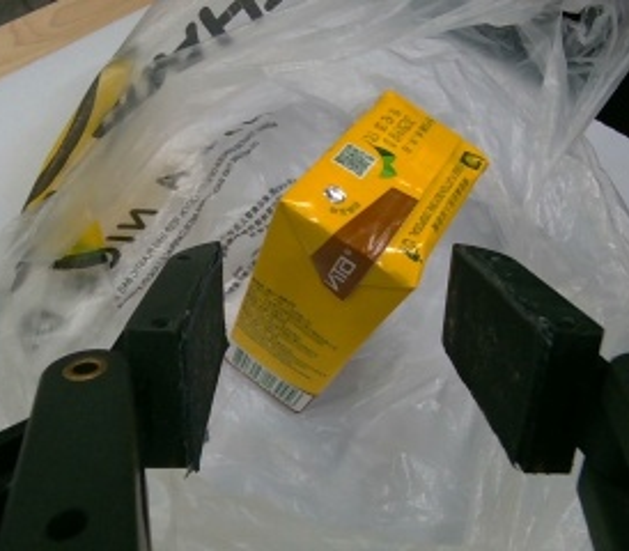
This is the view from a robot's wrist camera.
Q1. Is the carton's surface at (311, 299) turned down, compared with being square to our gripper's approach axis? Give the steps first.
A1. Normal (right, down, forward): (-0.48, 0.65, -0.59)
Fingers: (-0.05, -0.32, 0.95)
Result: Yes

